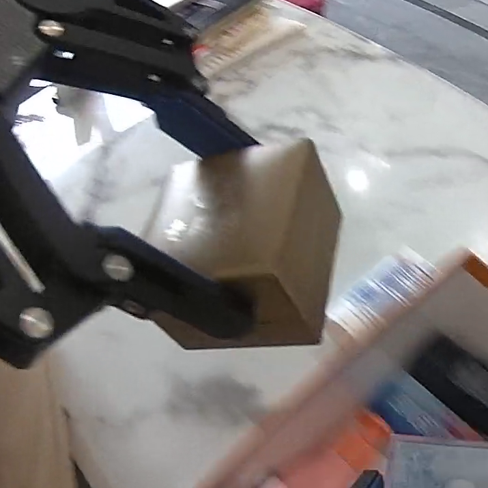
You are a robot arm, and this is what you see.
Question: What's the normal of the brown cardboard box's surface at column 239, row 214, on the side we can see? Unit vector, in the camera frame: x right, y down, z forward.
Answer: x=-0.39, y=-0.62, z=-0.68

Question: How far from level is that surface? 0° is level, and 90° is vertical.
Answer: 13 deg.

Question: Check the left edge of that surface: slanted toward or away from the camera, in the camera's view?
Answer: Away.

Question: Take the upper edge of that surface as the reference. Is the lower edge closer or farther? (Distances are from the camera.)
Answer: Closer.

